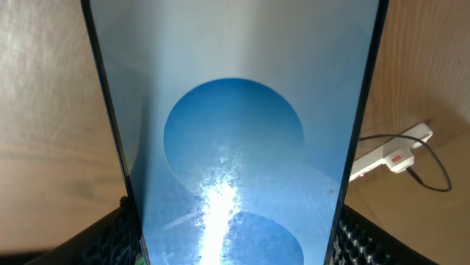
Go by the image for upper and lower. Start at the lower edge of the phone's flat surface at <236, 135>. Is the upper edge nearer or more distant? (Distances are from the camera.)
Nearer.
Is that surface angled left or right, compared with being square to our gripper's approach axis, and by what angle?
1 deg left.
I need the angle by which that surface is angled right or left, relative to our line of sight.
2 deg left.
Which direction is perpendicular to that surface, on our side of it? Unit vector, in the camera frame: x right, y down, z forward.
(-0.03, 0.35, -0.94)
